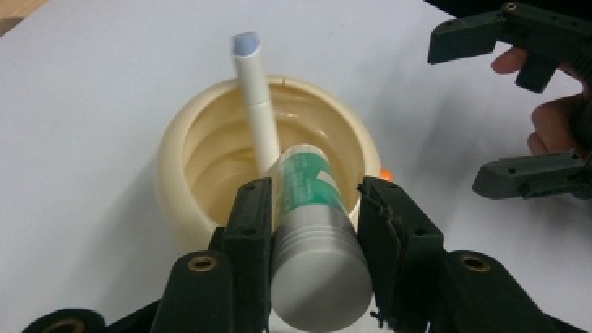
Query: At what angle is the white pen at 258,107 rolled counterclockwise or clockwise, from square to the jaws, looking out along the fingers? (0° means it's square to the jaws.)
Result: Counterclockwise by 10°.
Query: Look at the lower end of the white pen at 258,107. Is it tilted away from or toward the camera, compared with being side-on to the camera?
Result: Away.
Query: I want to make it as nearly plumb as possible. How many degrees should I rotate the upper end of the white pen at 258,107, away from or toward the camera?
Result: Turn it toward the camera by 31°.
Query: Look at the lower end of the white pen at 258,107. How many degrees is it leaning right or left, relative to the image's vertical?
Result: Right by 12°.
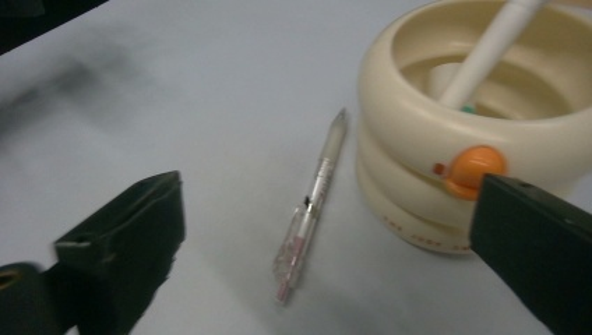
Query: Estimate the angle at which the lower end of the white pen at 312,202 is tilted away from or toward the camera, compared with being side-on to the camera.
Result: Toward by 28°.
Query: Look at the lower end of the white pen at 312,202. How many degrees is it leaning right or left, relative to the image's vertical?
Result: Left by 21°.
